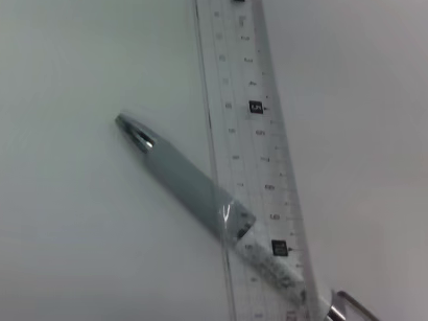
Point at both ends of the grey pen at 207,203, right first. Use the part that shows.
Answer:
307,300 and 118,116
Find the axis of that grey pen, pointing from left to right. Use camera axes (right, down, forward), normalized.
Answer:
[0.72, 0.69, 0.02]
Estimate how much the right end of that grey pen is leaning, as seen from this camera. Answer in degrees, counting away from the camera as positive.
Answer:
3
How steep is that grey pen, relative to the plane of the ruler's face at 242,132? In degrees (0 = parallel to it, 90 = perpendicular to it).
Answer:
2°
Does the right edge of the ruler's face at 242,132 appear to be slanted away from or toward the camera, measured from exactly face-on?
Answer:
Away
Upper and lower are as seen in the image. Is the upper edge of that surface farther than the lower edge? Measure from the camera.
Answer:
Yep
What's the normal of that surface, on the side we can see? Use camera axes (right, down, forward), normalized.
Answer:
[0.29, -0.31, -0.91]
